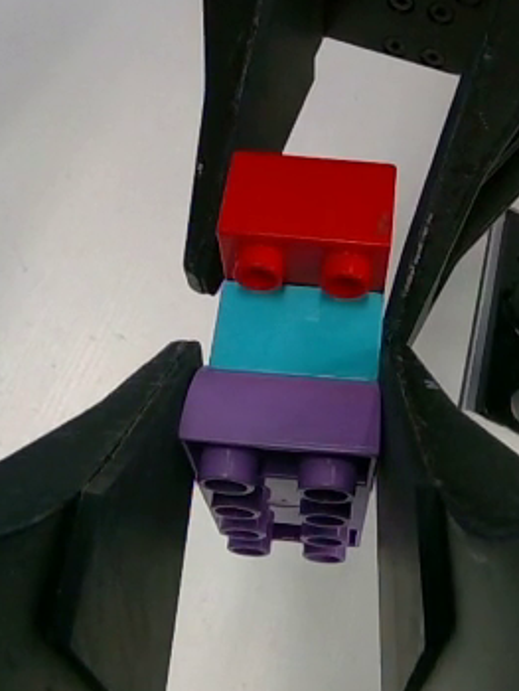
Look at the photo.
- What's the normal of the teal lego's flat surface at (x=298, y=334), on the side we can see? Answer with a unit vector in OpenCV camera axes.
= x=-0.06, y=-0.26, z=-0.96
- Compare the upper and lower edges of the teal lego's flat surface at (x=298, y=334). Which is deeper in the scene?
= The upper edge
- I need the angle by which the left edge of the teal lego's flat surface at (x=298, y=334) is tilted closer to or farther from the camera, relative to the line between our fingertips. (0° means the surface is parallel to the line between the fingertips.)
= 0°
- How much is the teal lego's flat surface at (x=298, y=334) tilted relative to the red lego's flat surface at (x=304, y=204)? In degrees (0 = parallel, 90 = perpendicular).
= 9°
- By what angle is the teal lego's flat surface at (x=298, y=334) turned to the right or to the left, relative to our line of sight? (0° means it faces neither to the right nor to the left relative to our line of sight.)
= 1° to the left
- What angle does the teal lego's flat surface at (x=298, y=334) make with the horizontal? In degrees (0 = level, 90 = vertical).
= 26°
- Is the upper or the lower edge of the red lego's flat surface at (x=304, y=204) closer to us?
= The lower edge
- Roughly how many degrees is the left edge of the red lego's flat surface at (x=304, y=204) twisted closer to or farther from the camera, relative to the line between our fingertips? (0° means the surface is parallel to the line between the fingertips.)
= 0°
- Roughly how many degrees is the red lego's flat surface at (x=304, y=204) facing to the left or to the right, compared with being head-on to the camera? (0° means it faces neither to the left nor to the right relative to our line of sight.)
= 1° to the left
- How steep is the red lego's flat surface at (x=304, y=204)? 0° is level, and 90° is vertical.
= 24°
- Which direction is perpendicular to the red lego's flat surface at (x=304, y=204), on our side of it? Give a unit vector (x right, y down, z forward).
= x=-0.06, y=-0.41, z=-0.91
